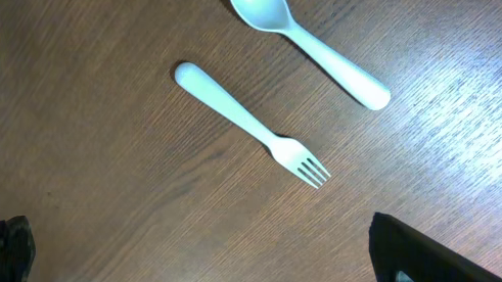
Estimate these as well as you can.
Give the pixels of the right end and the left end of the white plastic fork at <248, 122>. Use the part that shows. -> <326, 180> and <176, 68>
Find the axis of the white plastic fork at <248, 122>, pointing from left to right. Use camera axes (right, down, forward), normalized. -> [0.77, 0.58, 0.28]
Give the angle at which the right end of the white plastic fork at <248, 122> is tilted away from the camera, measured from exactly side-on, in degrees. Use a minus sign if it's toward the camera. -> 15
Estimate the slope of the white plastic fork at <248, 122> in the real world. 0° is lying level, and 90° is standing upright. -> 1°
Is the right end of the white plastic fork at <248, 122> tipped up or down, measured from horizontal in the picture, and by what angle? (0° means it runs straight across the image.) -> 37° down
